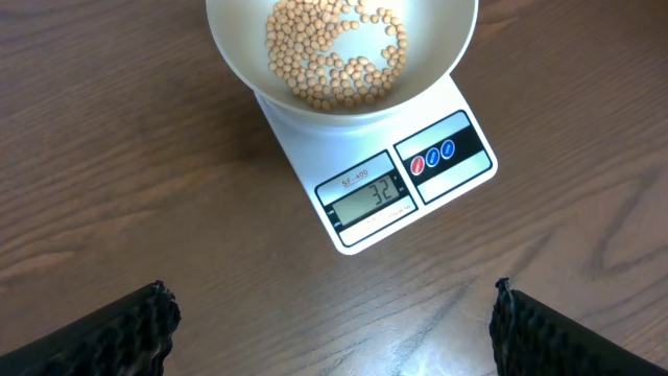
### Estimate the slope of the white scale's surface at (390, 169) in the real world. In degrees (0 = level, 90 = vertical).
6 degrees

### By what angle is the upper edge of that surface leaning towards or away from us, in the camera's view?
away by 7 degrees

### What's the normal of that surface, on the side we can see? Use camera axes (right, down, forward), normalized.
[0.04, -0.06, -1.00]

